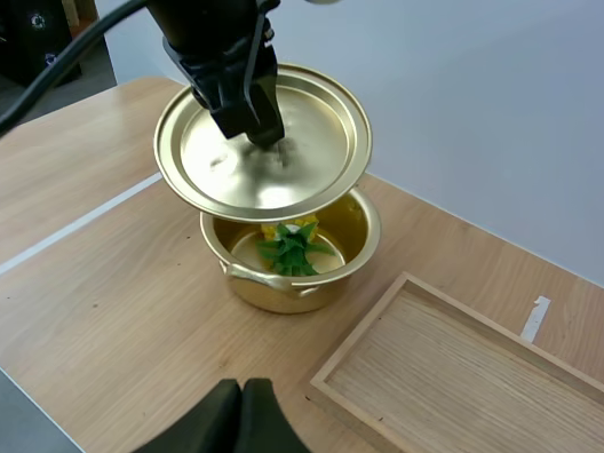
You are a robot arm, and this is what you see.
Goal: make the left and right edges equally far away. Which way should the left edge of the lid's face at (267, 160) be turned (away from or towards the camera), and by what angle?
0°.
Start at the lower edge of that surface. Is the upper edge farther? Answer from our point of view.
Yes.
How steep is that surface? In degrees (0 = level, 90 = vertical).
15°.
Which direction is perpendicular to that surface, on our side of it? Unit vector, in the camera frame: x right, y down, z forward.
[0.06, -0.54, -0.84]
